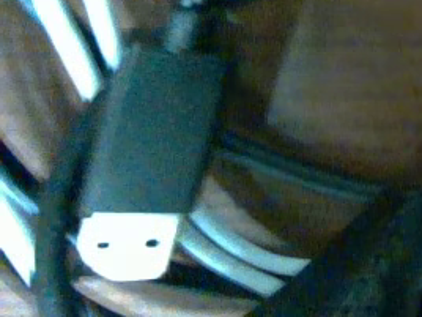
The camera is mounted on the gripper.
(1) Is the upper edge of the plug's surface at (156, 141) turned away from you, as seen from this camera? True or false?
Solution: False
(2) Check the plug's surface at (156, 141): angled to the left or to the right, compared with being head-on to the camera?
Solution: Left
